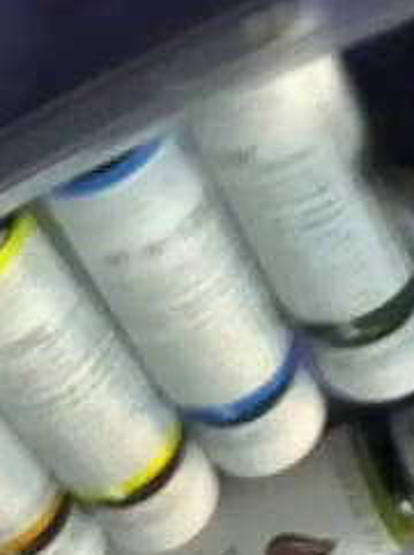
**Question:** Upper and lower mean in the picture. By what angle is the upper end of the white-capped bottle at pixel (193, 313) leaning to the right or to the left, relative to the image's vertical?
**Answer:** 31° to the left

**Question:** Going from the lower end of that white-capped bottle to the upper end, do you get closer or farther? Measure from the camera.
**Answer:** closer

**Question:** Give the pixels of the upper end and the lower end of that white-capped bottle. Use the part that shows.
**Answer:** (102, 162) and (287, 468)

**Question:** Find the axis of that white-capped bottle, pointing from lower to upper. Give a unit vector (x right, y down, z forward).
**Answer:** (-0.36, -0.62, -0.70)

